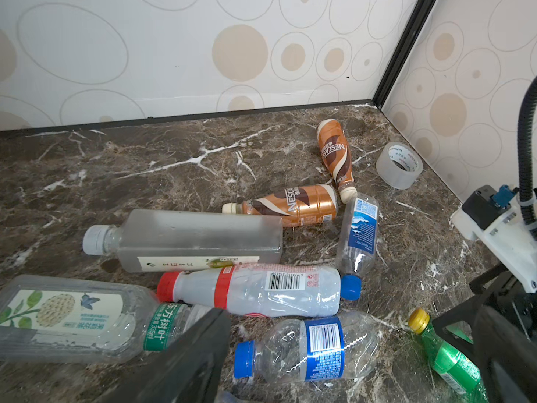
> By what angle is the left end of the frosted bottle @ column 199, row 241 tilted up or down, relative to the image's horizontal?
0°
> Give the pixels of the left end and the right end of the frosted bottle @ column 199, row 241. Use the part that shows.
column 82, row 241 and column 282, row 240
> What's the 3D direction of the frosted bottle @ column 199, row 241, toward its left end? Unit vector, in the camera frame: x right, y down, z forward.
[-0.99, -0.06, -0.08]
